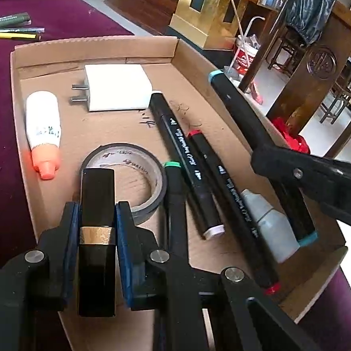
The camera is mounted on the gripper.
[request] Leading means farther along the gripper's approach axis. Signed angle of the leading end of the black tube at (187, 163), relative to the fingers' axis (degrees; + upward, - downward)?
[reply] 33
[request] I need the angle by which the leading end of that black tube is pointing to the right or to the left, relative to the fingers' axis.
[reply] Left by 10 degrees.
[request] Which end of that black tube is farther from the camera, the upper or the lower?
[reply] Upper.
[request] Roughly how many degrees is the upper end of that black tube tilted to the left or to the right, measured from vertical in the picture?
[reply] Left by 24 degrees.
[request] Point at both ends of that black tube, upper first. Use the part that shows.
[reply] (152, 93) and (216, 235)
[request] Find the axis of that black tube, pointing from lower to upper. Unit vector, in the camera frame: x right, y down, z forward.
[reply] x=-0.34, y=-0.81, z=0.48
